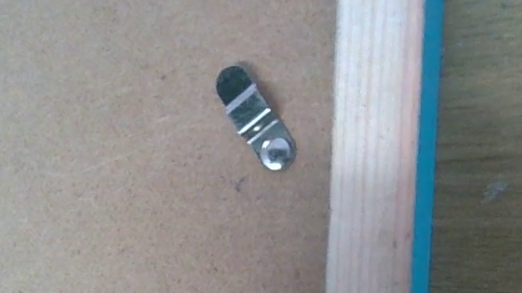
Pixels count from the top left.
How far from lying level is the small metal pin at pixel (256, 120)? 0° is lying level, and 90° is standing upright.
3°.
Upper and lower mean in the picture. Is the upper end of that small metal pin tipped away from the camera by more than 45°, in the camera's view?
No.
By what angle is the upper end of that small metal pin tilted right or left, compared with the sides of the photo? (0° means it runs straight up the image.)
34° left.
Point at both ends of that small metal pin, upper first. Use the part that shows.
(222, 70) and (287, 166)
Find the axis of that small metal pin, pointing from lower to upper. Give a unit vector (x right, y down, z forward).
[-0.52, -0.76, 0.41]
